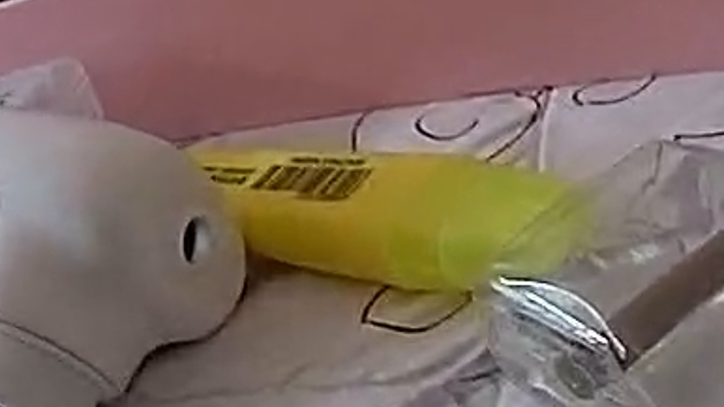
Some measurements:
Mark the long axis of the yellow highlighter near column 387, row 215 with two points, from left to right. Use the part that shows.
column 187, row 192 and column 587, row 241
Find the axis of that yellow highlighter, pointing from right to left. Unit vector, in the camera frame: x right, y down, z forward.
(-0.74, -0.09, 0.66)
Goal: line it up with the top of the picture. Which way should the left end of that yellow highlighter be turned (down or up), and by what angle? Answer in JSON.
{"turn": "down", "degrees": 7}
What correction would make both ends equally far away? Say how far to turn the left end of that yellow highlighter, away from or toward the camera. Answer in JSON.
{"turn": "toward", "degrees": 42}
